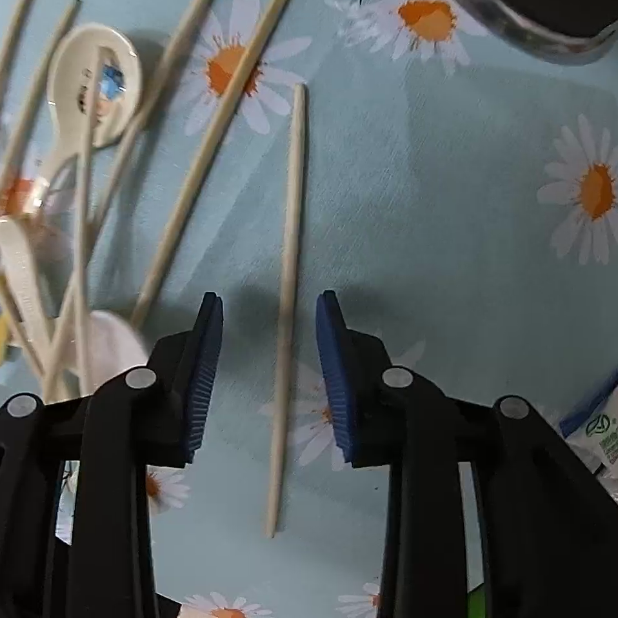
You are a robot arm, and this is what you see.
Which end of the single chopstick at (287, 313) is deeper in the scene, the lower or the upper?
lower
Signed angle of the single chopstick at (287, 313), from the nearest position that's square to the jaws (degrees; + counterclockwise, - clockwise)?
-3
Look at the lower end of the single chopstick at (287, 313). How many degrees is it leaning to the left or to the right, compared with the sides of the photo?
4 degrees left
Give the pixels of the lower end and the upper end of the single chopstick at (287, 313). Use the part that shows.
(270, 537) and (298, 84)
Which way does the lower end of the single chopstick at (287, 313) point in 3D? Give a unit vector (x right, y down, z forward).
(-0.06, 0.95, 0.29)
